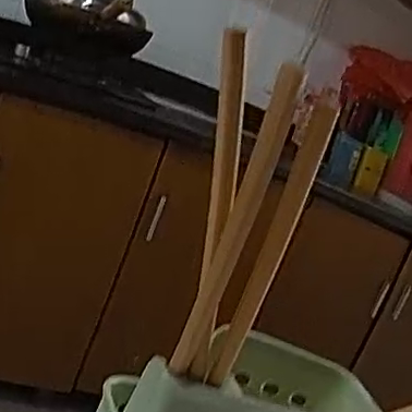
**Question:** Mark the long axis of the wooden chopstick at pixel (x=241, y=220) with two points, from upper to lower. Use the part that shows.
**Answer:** (x=296, y=64) and (x=176, y=375)

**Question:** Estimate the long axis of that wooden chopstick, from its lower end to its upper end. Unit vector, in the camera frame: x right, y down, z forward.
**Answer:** (0.28, -0.77, -0.57)

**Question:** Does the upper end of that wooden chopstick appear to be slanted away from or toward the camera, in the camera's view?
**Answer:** Toward the camera.

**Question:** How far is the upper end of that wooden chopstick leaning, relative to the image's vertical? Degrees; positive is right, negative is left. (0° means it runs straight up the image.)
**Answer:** 21

